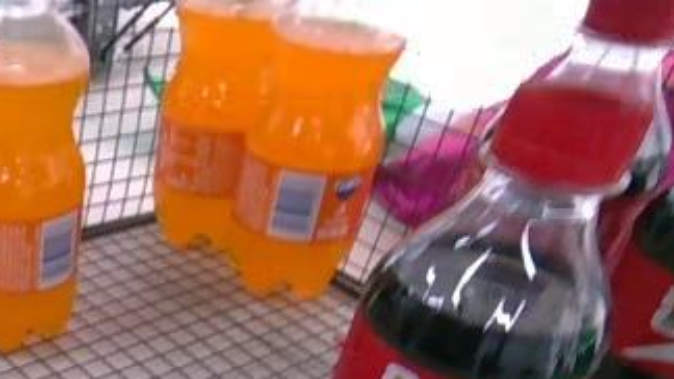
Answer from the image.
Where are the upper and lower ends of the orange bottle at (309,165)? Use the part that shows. (346,19) and (277,295)
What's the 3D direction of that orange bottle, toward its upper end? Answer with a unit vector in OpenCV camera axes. x=0.21, y=-0.93, z=-0.30
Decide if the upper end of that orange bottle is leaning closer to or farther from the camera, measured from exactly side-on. closer
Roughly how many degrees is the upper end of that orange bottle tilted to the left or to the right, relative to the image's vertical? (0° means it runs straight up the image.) 14 degrees right
